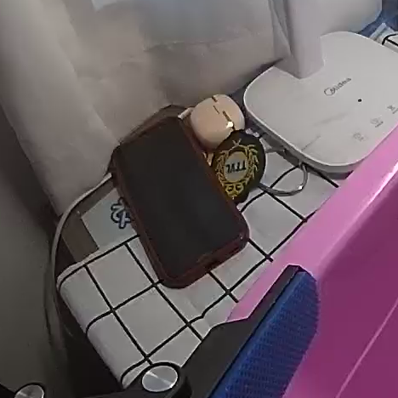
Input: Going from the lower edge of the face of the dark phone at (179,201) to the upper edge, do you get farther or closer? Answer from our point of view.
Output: farther
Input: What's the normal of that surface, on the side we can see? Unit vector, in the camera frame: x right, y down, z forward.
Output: (-0.29, -0.59, -0.75)
